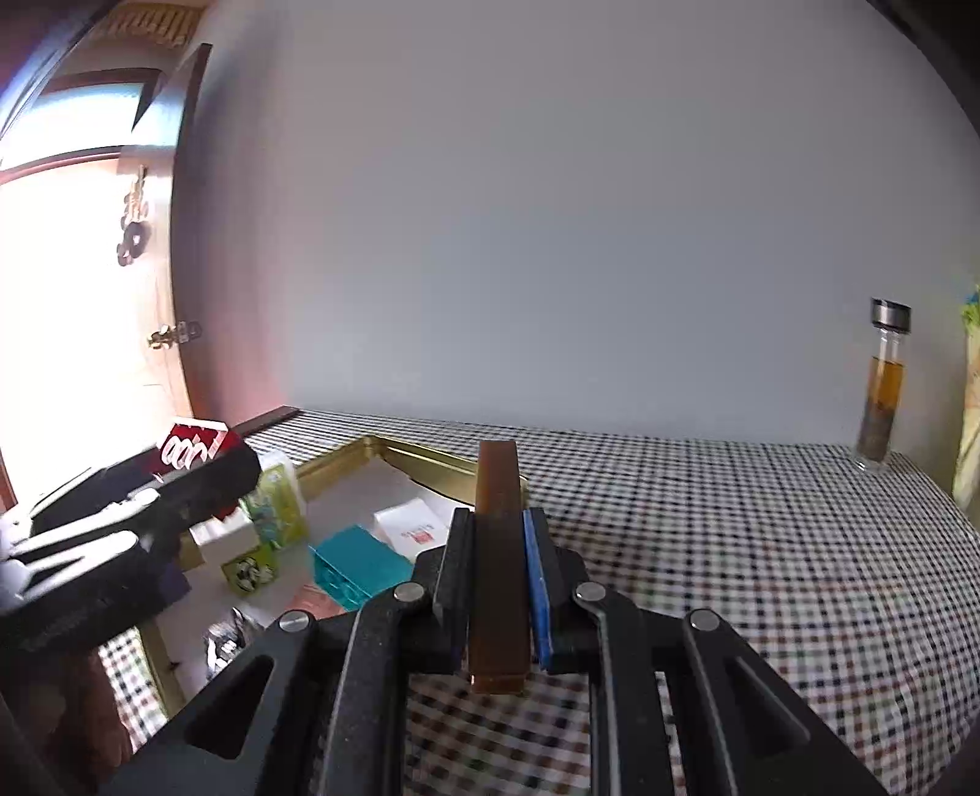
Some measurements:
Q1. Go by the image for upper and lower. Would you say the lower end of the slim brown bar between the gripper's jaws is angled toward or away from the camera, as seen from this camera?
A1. toward

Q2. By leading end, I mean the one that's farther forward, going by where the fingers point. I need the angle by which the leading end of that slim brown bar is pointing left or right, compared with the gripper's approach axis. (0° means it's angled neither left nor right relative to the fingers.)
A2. 0°

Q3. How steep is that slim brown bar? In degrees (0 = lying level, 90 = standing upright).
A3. 17°

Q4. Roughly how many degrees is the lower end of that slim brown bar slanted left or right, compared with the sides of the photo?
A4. right by 1°

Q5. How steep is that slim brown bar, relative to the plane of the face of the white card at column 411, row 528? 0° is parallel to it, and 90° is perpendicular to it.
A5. 18°

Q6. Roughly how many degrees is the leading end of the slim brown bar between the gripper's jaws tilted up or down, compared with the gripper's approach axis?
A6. up by 22°

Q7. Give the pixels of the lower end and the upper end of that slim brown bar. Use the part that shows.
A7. column 501, row 694 and column 497, row 441

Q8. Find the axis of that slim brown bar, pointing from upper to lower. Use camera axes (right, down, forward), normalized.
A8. x=0.00, y=0.55, z=-0.84

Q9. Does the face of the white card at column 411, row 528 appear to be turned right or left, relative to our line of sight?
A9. left

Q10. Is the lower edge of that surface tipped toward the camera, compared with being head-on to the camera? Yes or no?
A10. yes

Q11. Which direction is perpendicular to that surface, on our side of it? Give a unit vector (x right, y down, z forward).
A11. x=-0.11, y=-0.96, z=-0.25

